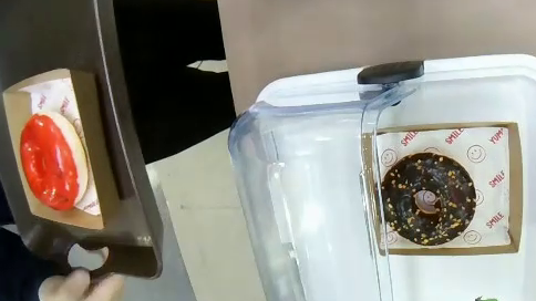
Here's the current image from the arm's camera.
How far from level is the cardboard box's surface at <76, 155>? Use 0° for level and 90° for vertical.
10 degrees

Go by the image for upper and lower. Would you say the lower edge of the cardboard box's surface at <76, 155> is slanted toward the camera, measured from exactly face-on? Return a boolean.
False

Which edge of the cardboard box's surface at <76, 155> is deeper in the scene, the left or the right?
The left edge

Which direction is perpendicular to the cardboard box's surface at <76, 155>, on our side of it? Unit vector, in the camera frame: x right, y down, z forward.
(-0.31, 0.34, -0.89)

